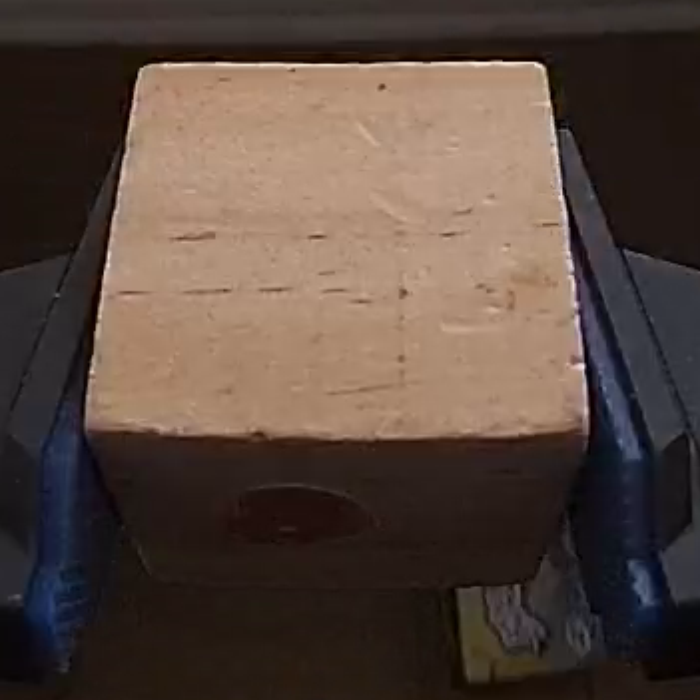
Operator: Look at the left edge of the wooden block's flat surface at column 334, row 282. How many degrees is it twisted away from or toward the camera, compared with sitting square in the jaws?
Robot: 1 deg away.
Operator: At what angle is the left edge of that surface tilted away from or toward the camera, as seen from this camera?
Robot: 1 deg away.
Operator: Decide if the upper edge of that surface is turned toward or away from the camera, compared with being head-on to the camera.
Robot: Away.
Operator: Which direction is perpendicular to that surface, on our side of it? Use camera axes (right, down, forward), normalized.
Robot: [0.00, -0.48, -0.88]
